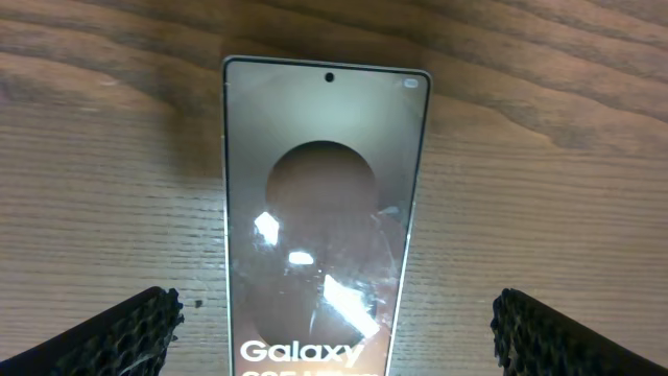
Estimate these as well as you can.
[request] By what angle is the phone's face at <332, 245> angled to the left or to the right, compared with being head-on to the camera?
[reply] 4 degrees right
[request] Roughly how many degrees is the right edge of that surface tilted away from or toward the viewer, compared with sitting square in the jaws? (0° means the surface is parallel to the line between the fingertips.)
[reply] 5 degrees away
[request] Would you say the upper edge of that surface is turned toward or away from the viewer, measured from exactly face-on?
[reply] Toward
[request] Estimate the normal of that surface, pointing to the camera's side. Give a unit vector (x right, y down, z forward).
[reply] (0.07, 0.30, -0.95)
